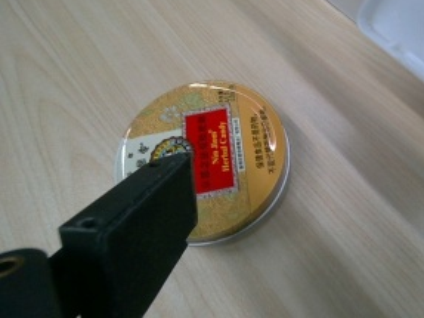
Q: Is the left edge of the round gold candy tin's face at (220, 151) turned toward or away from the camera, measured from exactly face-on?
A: Away
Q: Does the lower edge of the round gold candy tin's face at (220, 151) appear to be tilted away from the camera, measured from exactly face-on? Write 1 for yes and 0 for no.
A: 0
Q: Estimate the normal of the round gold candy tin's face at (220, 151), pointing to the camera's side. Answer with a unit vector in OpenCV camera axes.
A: [-0.30, -0.38, -0.88]
